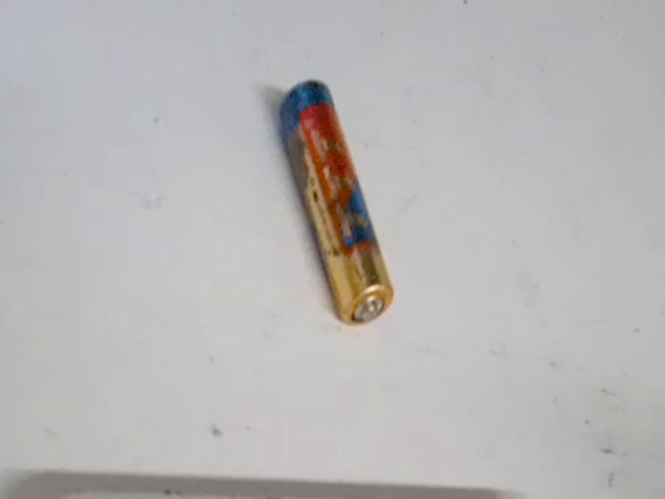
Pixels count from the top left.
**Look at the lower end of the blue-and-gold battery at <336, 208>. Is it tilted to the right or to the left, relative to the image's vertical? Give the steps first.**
Ends: lower <370, 320>; upper <299, 84>
Result: to the right

